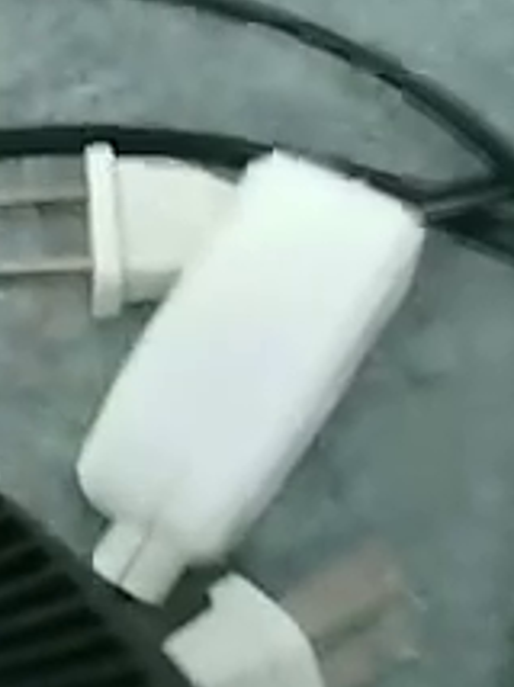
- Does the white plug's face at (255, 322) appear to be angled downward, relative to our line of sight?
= No
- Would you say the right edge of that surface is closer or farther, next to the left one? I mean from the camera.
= Closer
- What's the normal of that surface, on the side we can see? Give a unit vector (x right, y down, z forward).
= x=-0.55, y=-0.48, z=-0.68
